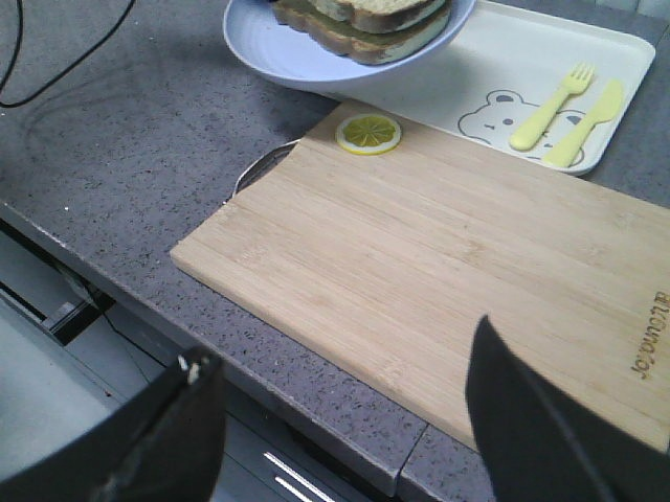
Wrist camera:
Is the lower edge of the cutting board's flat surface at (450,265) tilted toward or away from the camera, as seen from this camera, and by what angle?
toward by 40 deg
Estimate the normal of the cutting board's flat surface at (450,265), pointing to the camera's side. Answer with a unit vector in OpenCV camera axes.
x=-0.03, y=-0.65, z=-0.76
